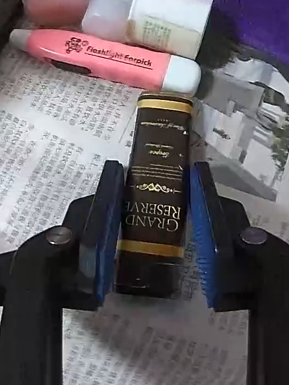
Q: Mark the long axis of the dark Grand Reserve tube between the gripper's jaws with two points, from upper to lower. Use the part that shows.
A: (164, 93) and (148, 296)
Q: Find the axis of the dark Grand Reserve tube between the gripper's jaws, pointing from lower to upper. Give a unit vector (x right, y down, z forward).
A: (0.09, -0.98, 0.20)
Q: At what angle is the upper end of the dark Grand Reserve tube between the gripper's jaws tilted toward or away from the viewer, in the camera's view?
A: 12 deg away
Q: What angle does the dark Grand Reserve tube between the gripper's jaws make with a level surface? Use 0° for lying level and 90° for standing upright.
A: 3 deg
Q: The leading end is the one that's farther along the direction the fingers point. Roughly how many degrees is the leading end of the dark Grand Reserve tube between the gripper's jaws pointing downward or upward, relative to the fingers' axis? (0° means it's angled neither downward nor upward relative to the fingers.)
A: 46 deg up
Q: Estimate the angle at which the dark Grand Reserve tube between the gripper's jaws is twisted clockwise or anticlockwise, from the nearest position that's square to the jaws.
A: 6 deg clockwise
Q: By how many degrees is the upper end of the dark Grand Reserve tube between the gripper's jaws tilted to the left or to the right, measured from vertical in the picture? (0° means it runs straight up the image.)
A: 4 deg right
